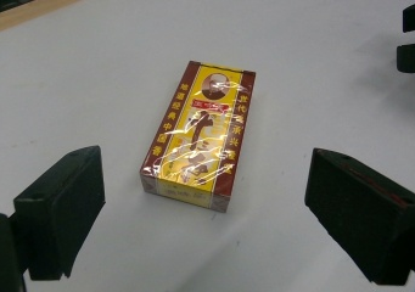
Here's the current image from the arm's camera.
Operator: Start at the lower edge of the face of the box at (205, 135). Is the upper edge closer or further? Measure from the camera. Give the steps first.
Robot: Normal (right, down, forward): [0.08, -0.59, -0.80]
Result: Further.
